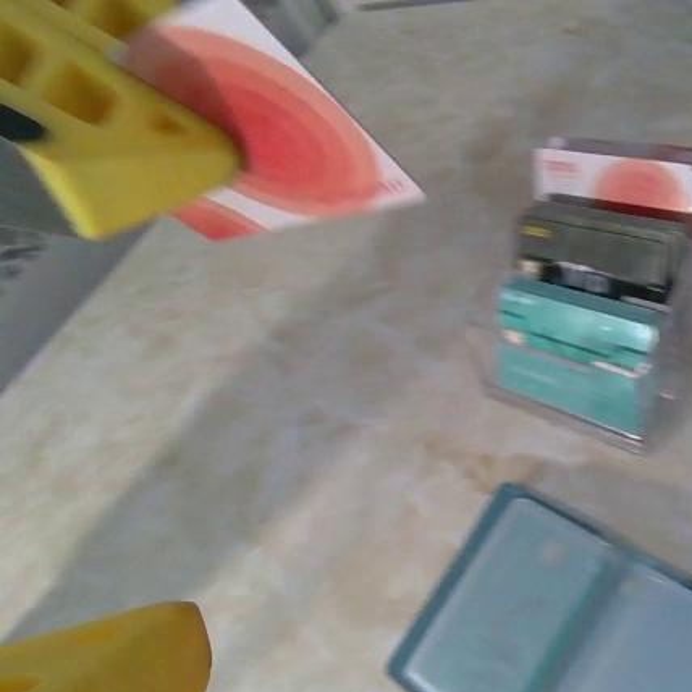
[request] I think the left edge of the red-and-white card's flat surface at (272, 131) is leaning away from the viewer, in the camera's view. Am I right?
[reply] Yes.
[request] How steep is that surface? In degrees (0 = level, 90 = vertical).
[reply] 84 degrees.
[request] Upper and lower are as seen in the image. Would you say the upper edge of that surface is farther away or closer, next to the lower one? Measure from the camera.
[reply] Closer.
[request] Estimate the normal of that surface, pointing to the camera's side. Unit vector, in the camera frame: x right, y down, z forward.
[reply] (-0.31, 0.88, -0.36)
